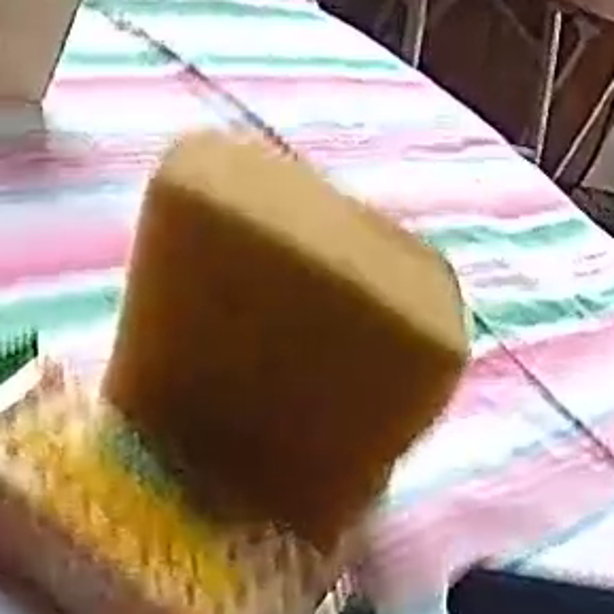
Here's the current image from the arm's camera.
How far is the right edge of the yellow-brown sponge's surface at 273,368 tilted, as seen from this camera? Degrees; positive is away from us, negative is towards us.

-7

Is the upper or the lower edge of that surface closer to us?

Upper.

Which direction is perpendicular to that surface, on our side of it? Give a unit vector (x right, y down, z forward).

[-0.09, 0.40, -0.91]

